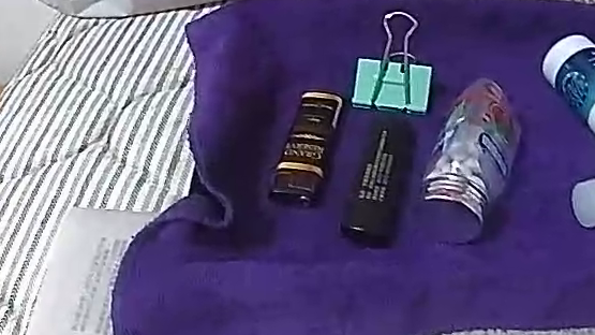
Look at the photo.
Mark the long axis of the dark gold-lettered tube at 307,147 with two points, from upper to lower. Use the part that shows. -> 325,90 and 290,204
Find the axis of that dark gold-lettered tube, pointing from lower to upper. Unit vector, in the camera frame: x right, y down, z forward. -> x=0.21, y=-0.71, z=0.67
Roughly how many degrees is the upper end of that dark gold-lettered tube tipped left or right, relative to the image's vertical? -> 17° right
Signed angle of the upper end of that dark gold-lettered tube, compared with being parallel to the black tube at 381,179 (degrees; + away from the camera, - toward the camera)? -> 1
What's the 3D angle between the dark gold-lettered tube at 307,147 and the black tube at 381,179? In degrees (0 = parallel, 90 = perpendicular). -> 3°
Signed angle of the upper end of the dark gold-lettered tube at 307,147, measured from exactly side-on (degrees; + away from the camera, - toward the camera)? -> 44
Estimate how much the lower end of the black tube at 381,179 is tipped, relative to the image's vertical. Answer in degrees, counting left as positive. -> 15
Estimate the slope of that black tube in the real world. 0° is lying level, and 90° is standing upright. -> 1°
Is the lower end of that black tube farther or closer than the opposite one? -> closer
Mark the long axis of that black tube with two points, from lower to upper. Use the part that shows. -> 364,244 and 399,114
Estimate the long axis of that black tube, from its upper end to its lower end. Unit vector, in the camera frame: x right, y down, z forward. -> x=-0.27, y=0.70, z=-0.66
